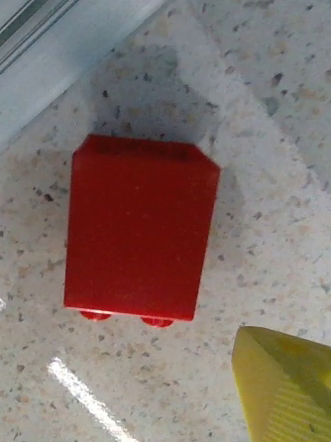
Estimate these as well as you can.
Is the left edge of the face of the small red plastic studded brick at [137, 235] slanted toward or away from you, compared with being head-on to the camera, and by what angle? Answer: 1° toward.
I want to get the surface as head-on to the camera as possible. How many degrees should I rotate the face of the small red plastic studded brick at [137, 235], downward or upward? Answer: Turn it 20° up.
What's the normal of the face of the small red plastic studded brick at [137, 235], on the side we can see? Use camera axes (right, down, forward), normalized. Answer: x=0.09, y=0.30, z=-0.95
